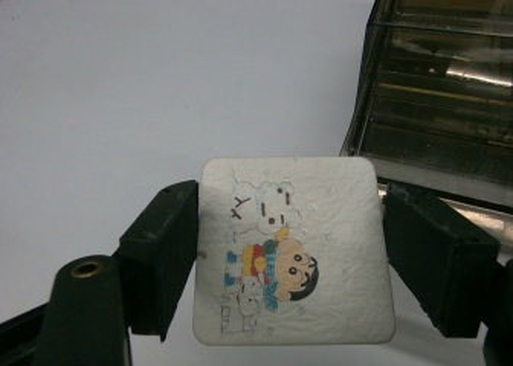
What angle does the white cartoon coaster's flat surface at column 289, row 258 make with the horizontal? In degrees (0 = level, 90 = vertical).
11 deg
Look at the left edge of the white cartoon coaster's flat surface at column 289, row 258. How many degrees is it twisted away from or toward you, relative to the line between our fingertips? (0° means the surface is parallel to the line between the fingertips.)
2 deg away
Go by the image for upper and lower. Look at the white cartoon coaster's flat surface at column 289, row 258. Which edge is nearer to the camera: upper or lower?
lower
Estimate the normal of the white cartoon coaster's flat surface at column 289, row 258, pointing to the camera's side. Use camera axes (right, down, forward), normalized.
[-0.05, -0.36, -0.93]
